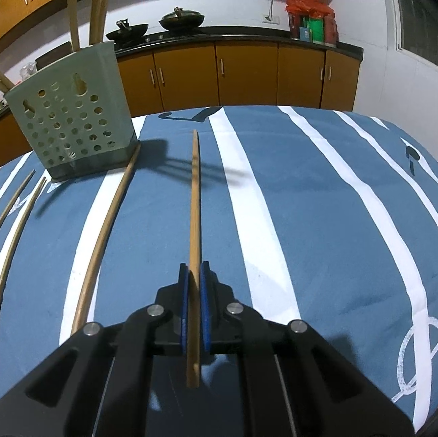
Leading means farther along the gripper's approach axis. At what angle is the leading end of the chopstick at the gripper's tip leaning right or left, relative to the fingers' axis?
1° right
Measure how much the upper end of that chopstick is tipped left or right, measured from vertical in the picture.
0°
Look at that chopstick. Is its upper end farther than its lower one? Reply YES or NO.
YES
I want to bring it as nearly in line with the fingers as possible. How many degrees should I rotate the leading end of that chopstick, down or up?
turn it 34° down
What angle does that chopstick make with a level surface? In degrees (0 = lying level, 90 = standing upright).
1°
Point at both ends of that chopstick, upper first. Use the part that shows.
(x=195, y=130) and (x=194, y=387)
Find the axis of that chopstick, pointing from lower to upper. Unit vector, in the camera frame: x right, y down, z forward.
[-0.07, -0.75, 0.65]
